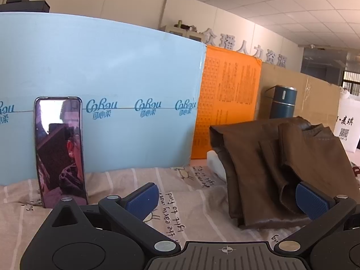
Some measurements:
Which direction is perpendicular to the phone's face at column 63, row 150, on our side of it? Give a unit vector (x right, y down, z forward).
(0.52, 0.01, -0.85)
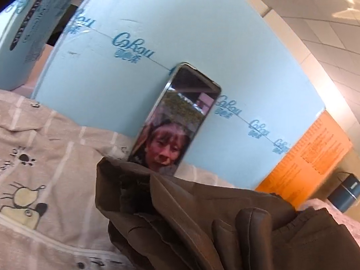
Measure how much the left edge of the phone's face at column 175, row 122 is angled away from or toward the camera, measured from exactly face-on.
24° toward
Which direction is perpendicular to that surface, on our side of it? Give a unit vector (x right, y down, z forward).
(0.41, 0.19, -0.89)
